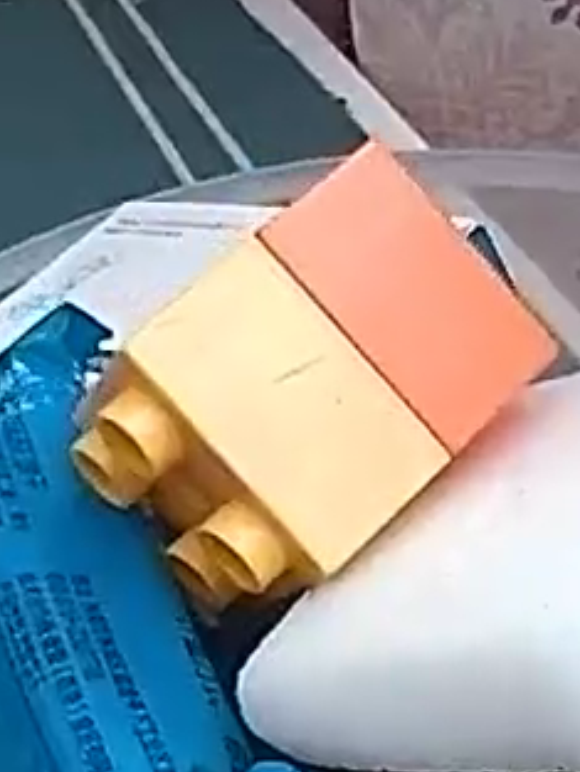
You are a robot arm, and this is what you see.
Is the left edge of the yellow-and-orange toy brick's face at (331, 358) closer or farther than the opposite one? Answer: Closer
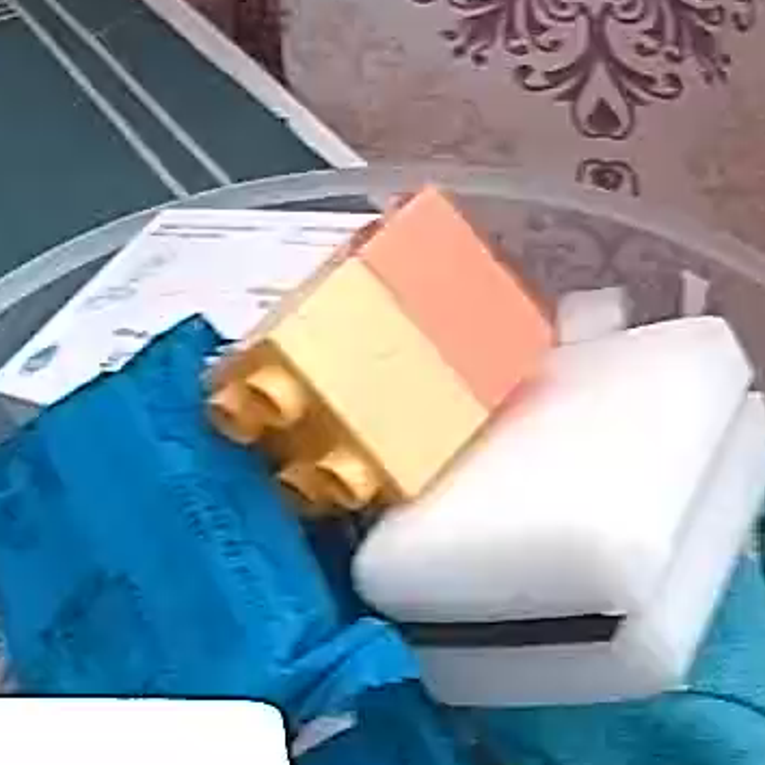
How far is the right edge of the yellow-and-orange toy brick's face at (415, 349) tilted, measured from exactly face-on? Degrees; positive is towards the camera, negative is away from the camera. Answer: -29
